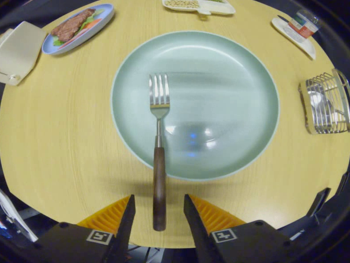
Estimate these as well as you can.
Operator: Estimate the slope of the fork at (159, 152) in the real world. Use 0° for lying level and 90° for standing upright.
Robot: 16°
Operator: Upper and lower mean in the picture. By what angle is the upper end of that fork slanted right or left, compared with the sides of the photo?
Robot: 0°
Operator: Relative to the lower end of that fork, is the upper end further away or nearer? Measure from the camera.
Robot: further away
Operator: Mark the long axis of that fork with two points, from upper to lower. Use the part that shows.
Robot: (160, 73) and (159, 231)
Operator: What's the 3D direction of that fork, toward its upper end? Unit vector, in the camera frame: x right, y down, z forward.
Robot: [-0.03, -0.94, 0.33]
